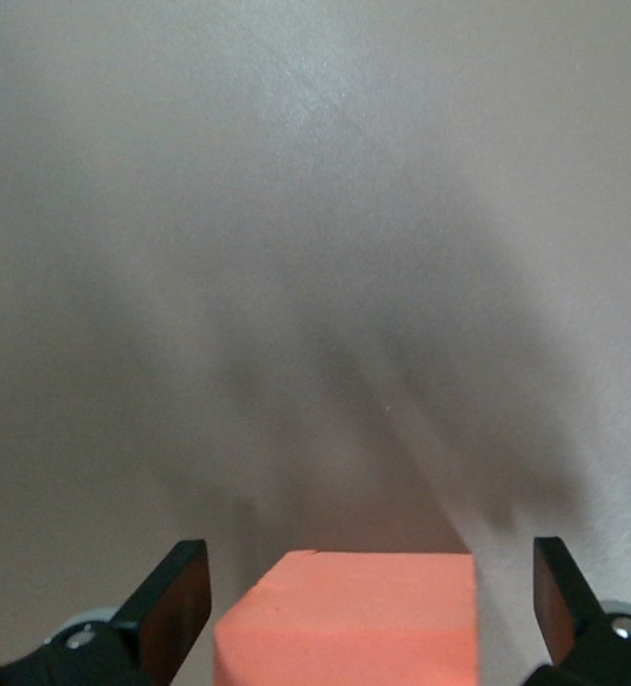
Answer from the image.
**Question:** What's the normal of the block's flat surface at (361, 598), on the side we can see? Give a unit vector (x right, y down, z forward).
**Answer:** (0.00, -1.00, 0.04)

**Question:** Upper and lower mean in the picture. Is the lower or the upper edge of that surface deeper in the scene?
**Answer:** Upper.

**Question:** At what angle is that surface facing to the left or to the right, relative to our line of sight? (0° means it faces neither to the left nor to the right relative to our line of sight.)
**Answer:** 3 degrees left.

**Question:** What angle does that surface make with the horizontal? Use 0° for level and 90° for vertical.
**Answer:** 87 degrees.

